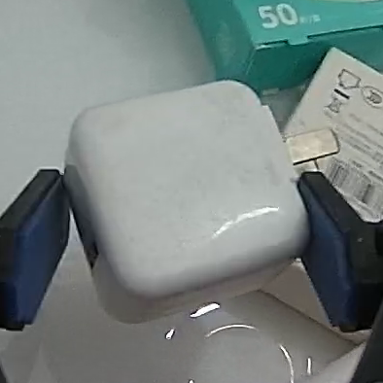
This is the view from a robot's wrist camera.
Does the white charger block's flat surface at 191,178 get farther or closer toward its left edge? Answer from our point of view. closer
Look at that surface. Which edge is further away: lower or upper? upper
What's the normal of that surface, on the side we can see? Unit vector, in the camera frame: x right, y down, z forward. [0.17, -0.42, -0.89]
